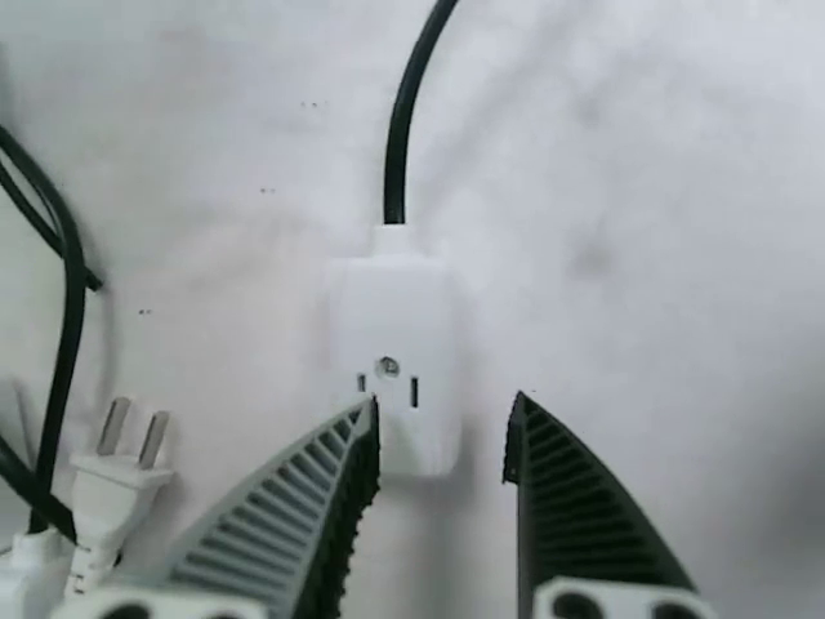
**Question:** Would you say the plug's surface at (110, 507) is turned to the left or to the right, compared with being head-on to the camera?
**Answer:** To the left

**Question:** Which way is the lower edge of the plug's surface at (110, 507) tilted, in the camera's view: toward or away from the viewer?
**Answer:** Away from the viewer

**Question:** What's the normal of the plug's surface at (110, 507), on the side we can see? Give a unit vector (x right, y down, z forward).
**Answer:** (-0.10, 0.15, -0.98)

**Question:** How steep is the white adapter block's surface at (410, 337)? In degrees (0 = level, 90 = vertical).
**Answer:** 4°

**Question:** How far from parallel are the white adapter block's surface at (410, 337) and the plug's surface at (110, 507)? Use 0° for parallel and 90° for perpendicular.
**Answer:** 3°

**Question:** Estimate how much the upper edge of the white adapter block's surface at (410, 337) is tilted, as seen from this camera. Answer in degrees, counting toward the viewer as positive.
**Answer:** 9

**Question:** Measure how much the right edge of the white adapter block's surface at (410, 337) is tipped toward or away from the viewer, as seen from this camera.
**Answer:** Toward the viewer by 5°

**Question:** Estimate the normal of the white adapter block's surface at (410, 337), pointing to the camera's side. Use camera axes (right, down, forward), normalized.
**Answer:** (-0.07, 0.12, -0.99)

